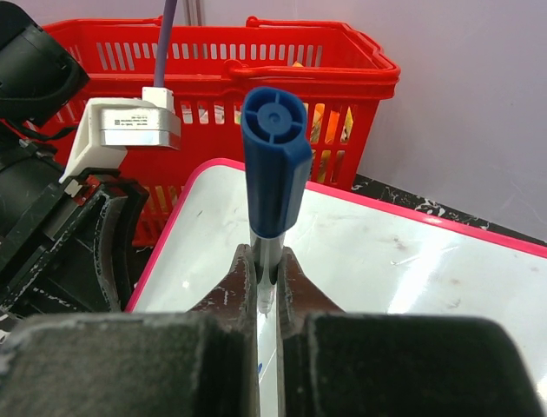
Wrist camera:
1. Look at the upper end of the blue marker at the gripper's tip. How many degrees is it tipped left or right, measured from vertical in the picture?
5 degrees right.
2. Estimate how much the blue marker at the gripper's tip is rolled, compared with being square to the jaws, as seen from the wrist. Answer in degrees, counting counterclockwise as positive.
-3
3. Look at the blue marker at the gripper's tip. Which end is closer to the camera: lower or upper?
Upper.
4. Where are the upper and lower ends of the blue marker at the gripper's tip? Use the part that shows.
(281, 88) and (263, 313)
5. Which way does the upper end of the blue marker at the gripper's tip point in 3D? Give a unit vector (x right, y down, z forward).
(0.04, -0.48, -0.87)
